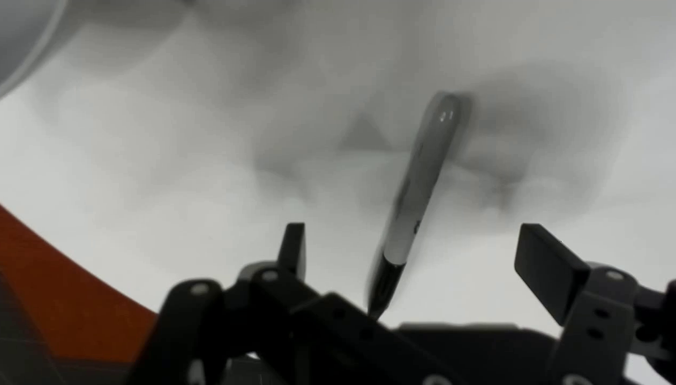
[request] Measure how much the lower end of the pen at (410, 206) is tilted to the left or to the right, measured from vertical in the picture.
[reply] left by 19°
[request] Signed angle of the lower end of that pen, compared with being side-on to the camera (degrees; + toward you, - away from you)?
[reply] -36
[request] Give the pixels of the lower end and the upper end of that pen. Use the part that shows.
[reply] (372, 317) and (449, 93)
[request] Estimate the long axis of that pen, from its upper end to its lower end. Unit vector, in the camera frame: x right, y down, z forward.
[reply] [-0.17, 0.82, 0.55]
